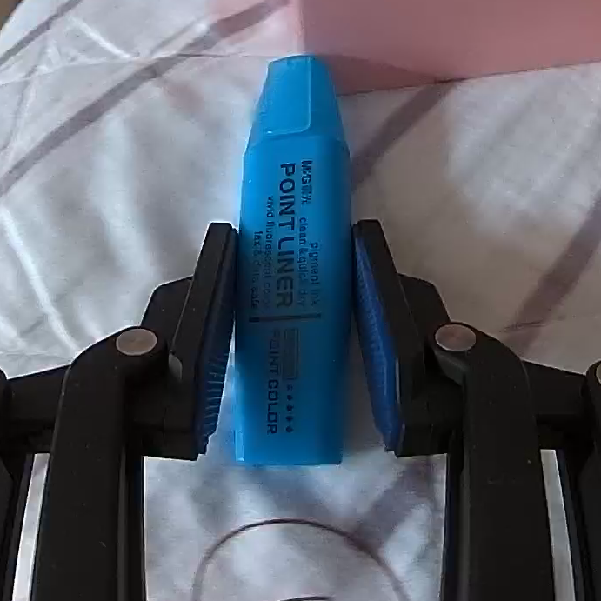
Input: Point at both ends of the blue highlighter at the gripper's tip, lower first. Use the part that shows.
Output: (287,466) and (297,55)
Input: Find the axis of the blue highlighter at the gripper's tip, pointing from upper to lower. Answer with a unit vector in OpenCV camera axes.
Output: x=-0.02, y=0.98, z=-0.19
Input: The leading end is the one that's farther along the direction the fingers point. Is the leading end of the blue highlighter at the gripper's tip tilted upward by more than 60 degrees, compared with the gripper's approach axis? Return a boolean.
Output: false
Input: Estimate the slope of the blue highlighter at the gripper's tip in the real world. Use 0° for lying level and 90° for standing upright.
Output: 9 degrees
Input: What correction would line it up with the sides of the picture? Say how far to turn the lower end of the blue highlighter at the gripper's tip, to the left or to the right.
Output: turn it 1 degree right
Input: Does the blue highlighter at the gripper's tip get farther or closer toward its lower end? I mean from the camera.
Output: closer
